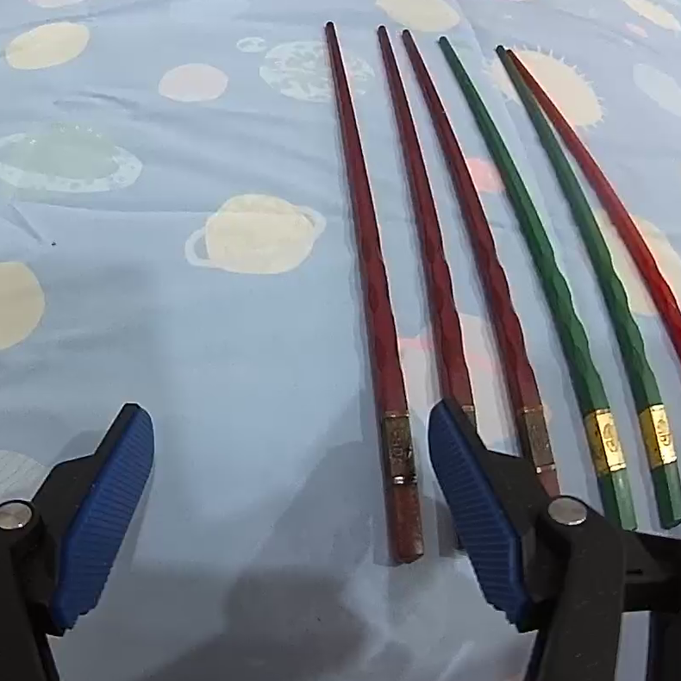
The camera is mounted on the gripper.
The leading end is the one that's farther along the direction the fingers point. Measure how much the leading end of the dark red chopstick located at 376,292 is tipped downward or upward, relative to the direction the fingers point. upward by 40 degrees
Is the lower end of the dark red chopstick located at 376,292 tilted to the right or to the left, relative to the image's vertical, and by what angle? to the right by 8 degrees
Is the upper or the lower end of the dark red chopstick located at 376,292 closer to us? the lower end
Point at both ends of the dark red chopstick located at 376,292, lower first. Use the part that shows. 407,562 and 328,23
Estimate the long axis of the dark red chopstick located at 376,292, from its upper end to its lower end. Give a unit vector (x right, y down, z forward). (0.09, 0.89, -0.45)
